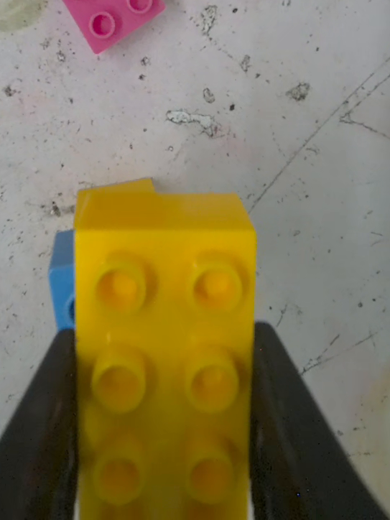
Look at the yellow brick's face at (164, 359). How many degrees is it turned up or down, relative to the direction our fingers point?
25° up
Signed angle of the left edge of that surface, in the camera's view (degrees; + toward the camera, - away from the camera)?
4
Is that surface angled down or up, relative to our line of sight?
Down
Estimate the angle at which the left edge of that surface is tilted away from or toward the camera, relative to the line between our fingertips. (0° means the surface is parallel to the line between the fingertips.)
3° toward
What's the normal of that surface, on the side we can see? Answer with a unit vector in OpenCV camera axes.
x=0.12, y=0.35, z=-0.93
